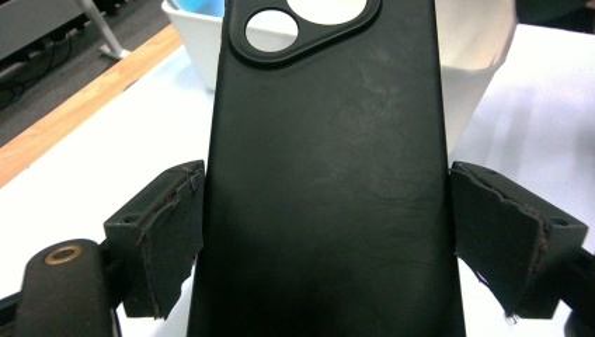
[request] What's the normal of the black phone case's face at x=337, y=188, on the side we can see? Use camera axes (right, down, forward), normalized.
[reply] x=0.01, y=-0.23, z=-0.97
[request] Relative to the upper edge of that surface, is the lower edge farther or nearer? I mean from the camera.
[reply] Nearer.
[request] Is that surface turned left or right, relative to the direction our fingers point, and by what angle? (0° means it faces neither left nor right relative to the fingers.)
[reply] 1° right.
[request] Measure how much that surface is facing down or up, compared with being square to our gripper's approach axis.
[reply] 31° up.
